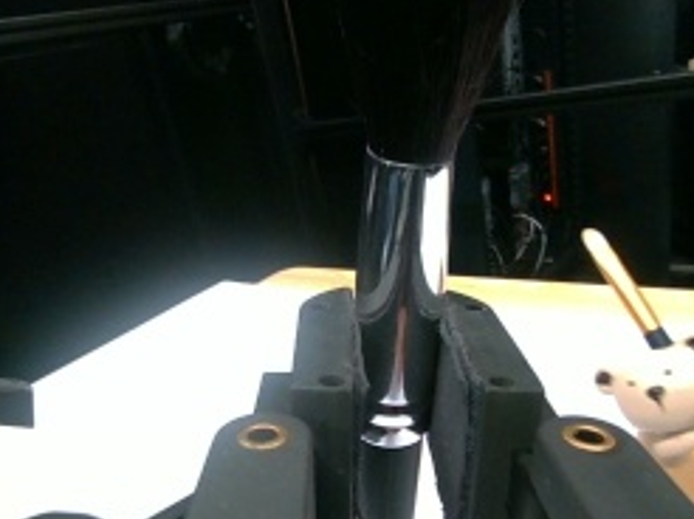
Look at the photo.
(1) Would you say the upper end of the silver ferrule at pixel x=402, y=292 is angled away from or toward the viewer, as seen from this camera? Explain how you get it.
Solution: Ends: upper x=407, y=154; lower x=398, y=427
Axis, lower to upper (right, down, forward): x=0.00, y=-0.96, z=-0.29
Result: toward the viewer
